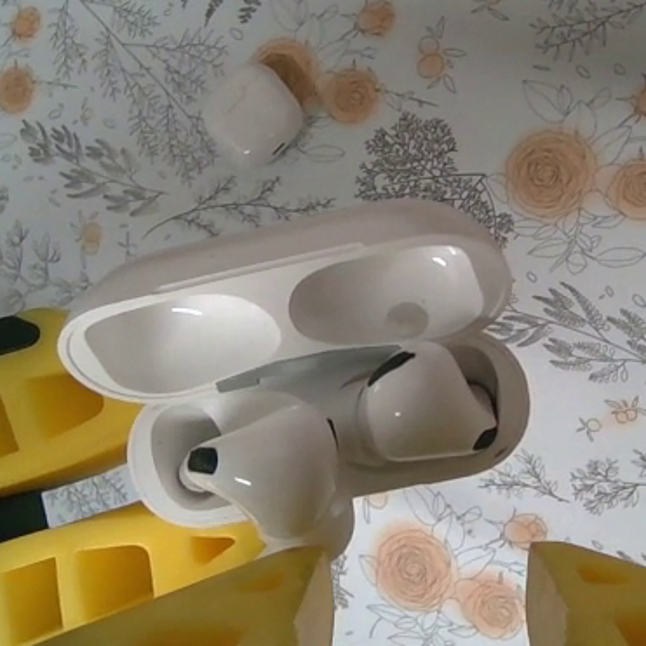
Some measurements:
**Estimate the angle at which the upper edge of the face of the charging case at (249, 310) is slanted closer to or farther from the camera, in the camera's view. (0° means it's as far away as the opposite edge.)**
46 deg closer to the camera

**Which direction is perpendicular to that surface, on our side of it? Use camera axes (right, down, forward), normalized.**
(0.02, 0.73, -0.69)

